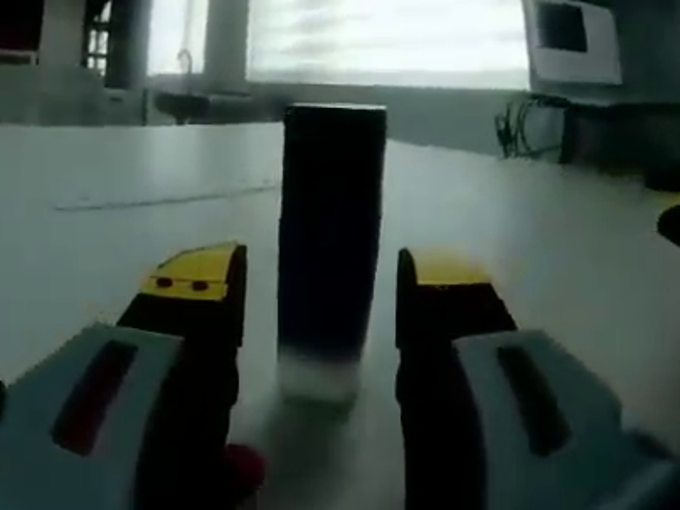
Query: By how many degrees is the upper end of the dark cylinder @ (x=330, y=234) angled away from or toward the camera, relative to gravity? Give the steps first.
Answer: Ends: upper (x=337, y=105); lower (x=319, y=361)
Axis, lower to upper (right, down, forward): x=0.06, y=-0.91, z=-0.41
Up: x=0.07, y=-0.89, z=-0.46
Result: 3 degrees away from the camera.
